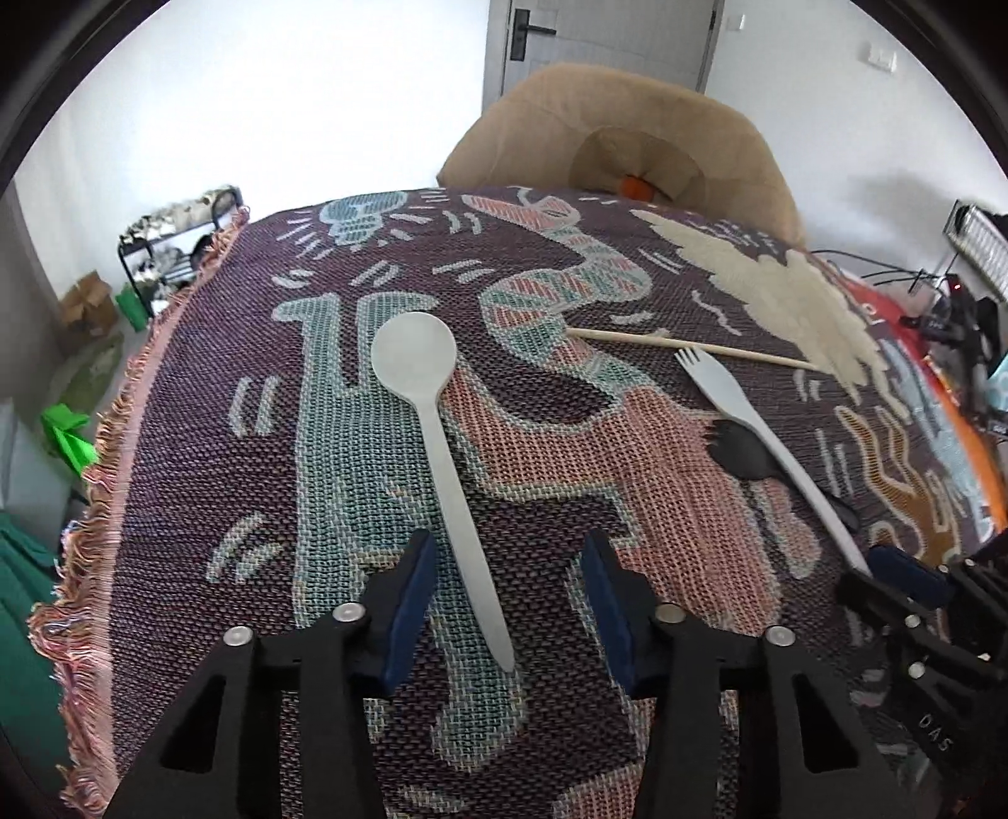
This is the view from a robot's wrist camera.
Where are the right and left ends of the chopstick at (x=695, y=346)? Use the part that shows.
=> (x=820, y=369) and (x=565, y=332)
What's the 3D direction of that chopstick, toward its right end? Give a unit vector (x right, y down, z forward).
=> [1.00, 0.03, 0.06]
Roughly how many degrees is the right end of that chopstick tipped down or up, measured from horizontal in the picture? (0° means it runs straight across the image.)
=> 8 degrees down
